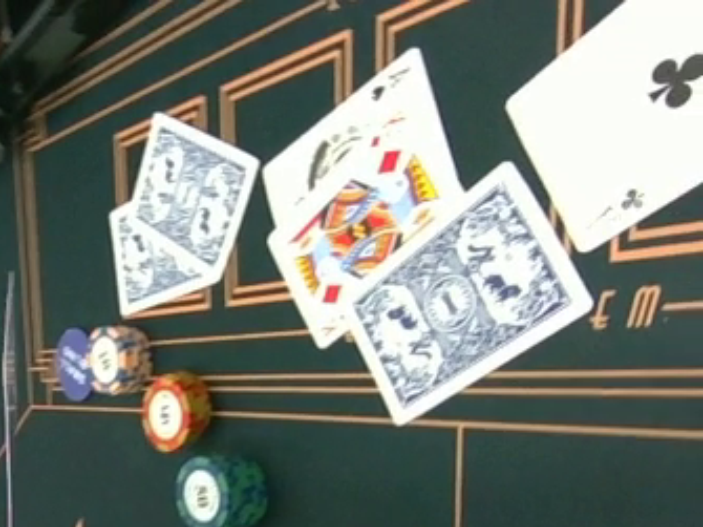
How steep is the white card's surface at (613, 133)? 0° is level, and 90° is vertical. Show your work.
Normal (right, down, forward): [-0.64, -0.04, -0.76]
Up: [-0.64, -0.04, -0.76]
Result: 0 degrees
